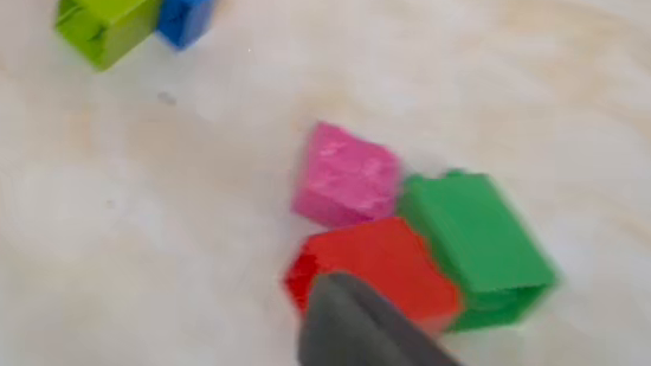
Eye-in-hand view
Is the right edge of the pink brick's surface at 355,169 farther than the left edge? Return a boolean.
True
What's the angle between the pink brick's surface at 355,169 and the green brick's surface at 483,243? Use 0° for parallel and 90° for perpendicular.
5°.
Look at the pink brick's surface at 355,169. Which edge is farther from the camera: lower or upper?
Upper.
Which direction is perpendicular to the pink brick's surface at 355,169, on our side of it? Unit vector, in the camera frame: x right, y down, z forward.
x=0.23, y=-0.55, z=-0.80
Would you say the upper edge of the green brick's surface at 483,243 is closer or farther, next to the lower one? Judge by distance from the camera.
Farther.
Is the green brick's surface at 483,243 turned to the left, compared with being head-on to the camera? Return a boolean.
False
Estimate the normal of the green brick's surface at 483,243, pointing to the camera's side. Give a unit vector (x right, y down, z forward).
x=0.31, y=-0.54, z=-0.78
